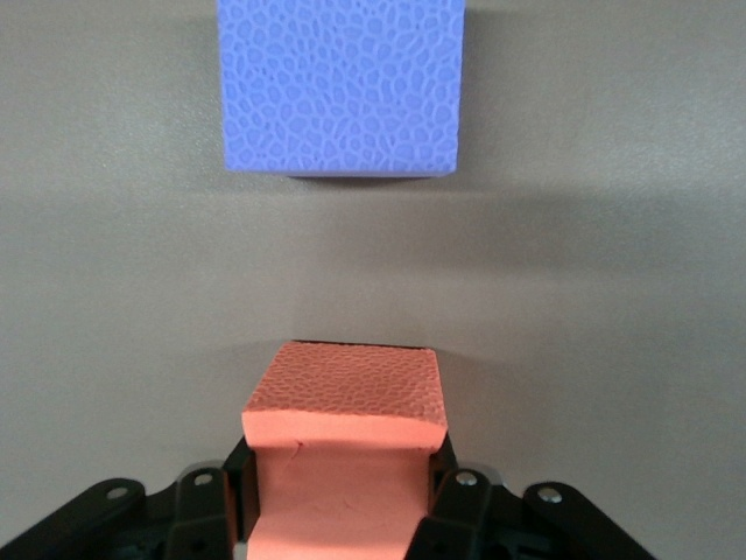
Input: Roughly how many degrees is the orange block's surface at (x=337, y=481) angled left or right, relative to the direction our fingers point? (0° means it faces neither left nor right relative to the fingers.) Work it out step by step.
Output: Normal (right, down, forward): [-0.02, 0.17, -0.99]
Fingers: [0.01, -0.08, 1.00]
Result: Left by 1°
